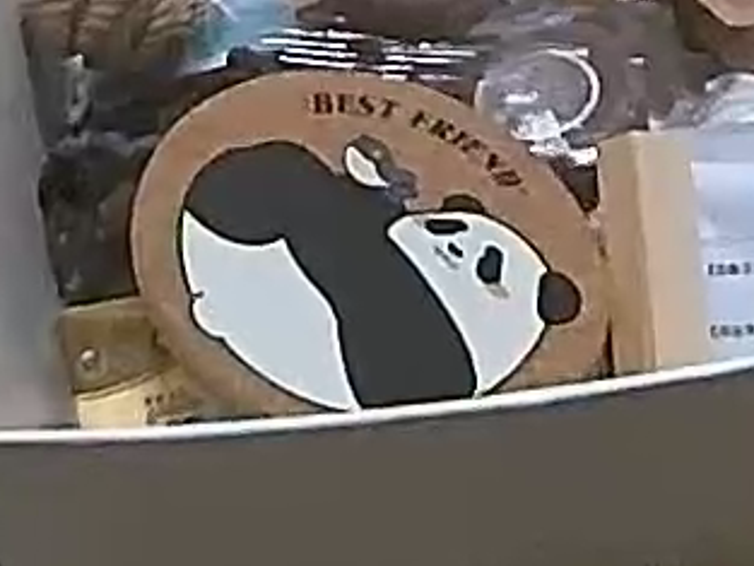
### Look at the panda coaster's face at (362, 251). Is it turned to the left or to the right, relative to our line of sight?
Right.

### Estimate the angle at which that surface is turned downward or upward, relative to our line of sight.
Up by 37 degrees.

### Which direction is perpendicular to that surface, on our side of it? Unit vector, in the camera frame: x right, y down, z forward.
x=0.25, y=-0.56, z=-0.79

